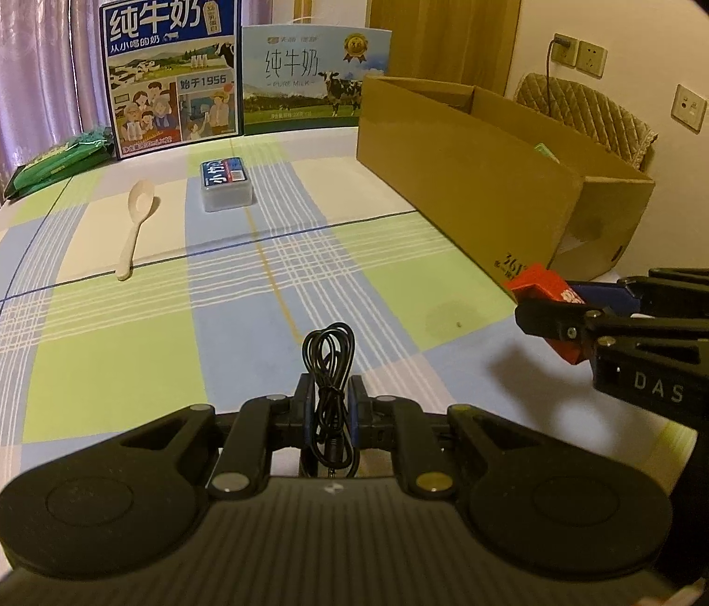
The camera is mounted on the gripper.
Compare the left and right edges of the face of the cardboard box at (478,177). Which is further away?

Left.

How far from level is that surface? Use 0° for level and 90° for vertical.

88 deg.

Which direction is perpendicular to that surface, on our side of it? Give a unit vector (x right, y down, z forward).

(-0.90, 0.27, -0.36)

